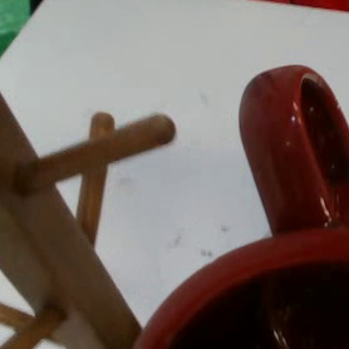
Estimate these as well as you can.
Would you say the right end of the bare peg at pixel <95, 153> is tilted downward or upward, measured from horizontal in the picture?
Up
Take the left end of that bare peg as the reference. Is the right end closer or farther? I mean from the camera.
Closer
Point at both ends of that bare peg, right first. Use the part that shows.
<174, 124> and <11, 183>
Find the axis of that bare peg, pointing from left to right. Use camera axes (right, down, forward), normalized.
(0.69, -0.24, -0.68)
